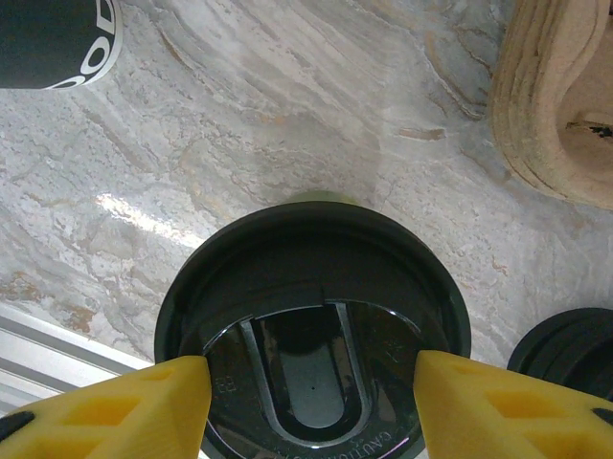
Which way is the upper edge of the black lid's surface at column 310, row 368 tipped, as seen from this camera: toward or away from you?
Toward

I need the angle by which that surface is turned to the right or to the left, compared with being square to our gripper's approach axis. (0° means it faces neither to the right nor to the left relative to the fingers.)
2 deg right

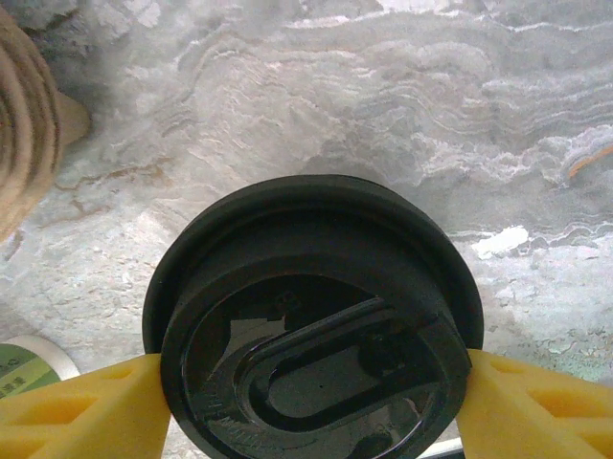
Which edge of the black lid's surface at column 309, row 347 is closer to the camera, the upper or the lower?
Upper

